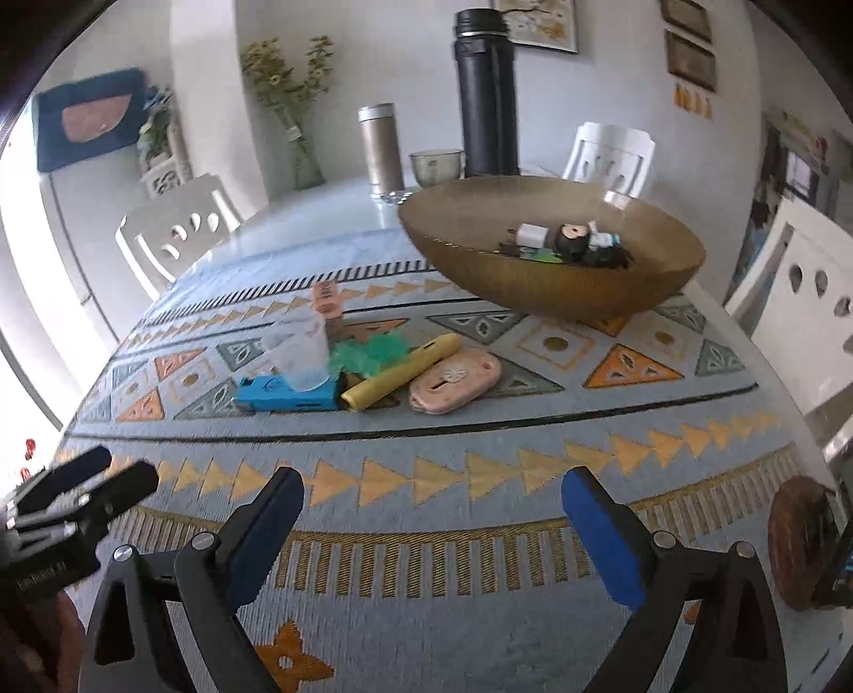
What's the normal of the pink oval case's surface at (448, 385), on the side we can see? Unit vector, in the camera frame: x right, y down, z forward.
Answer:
x=-0.15, y=-0.76, z=-0.63
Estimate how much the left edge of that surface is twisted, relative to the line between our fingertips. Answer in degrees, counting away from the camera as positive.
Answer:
8
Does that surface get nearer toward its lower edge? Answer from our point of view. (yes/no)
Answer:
Yes.
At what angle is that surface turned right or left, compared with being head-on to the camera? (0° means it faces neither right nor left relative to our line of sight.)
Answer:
Left by 8°.
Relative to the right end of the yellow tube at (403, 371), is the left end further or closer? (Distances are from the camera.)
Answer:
Closer.
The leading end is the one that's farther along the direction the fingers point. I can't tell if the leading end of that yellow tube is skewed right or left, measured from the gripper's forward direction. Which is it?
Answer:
Right.
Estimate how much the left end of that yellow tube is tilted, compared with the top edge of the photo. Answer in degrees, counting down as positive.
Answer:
32
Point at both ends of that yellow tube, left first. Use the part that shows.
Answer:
(347, 407) and (460, 336)
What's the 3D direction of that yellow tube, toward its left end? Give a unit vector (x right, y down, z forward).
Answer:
x=-0.76, y=0.46, z=-0.45
